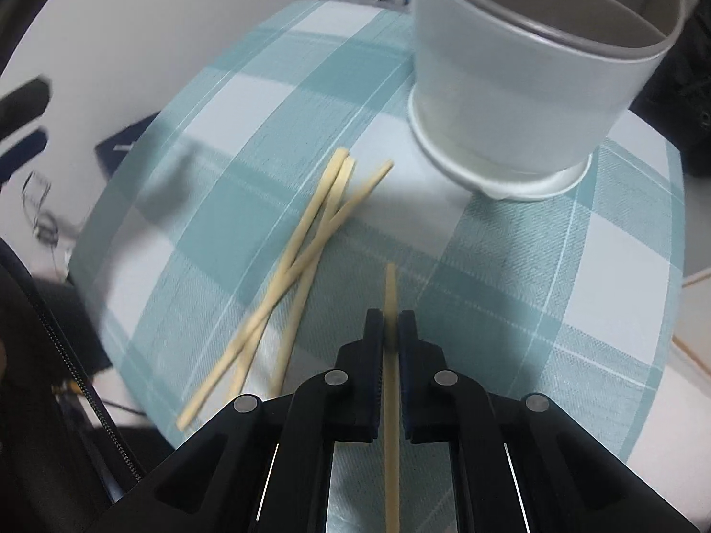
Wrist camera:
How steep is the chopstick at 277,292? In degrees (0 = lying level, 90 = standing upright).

1 degree

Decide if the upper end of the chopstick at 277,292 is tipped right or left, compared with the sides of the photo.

Right

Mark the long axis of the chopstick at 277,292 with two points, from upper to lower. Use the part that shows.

391,161 and 178,428

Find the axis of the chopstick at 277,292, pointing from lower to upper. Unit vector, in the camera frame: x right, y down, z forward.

x=0.63, y=-0.77, z=0.13

